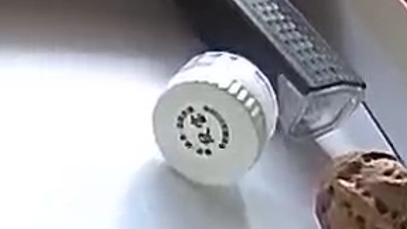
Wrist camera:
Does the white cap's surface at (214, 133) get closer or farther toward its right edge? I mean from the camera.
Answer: Closer.
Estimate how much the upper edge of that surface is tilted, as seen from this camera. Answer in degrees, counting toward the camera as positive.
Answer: 23
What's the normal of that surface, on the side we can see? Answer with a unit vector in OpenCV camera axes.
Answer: [-0.32, 0.36, -0.87]
